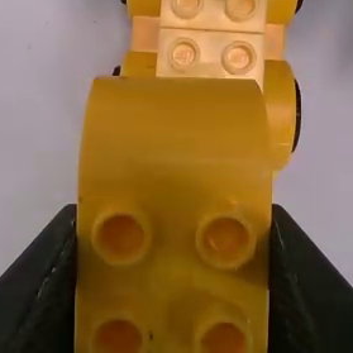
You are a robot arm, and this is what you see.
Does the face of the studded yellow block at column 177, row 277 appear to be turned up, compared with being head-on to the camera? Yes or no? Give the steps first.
Normal (right, down, forward): x=-0.01, y=0.17, z=-0.99
Result: no
